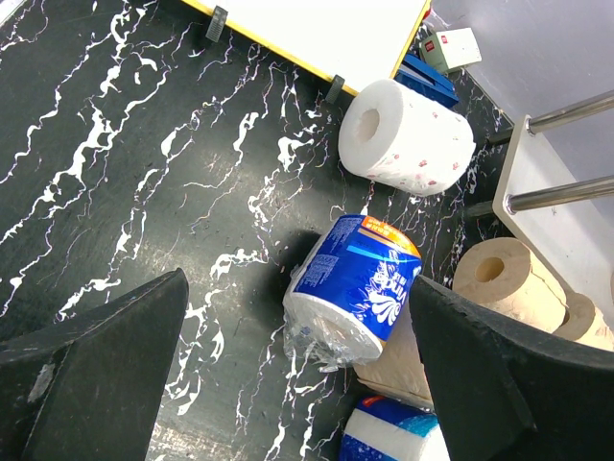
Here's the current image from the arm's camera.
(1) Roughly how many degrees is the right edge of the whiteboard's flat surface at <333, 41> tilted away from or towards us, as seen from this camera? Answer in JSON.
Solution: {"direction": "away", "degrees": 29}
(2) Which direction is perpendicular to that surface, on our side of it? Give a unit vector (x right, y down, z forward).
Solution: [0.42, 0.36, -0.83]
